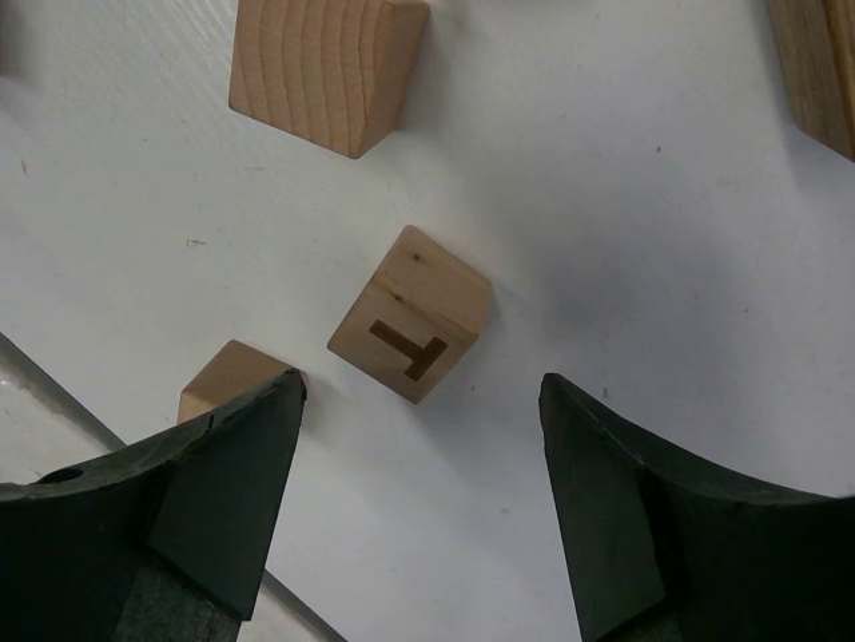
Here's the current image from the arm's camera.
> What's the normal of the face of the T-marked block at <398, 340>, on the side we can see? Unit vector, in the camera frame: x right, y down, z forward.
(-0.20, 0.51, -0.84)
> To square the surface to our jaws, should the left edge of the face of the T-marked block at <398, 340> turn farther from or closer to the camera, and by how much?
Turn it closer to the camera by 10 deg
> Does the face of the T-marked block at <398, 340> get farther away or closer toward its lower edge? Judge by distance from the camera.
Farther away
